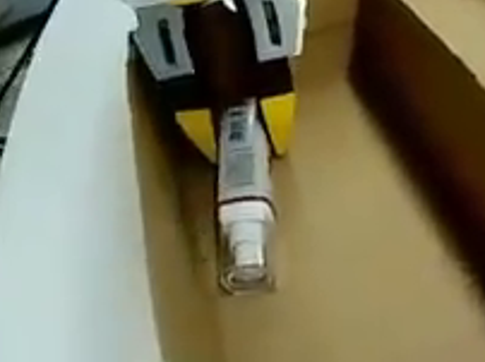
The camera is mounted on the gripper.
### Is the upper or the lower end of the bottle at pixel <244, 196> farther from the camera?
Upper

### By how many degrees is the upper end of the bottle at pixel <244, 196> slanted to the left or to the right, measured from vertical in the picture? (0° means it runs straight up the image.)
2° left

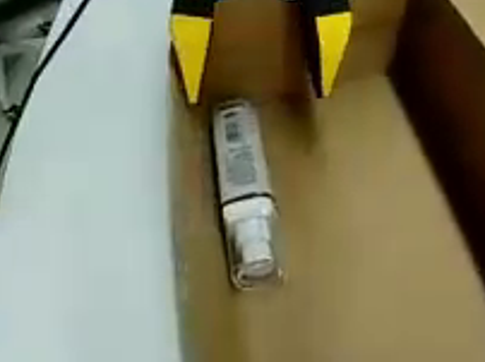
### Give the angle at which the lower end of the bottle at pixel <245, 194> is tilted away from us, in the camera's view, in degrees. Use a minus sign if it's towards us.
-34

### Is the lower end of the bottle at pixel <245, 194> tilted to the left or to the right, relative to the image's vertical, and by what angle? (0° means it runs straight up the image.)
9° right

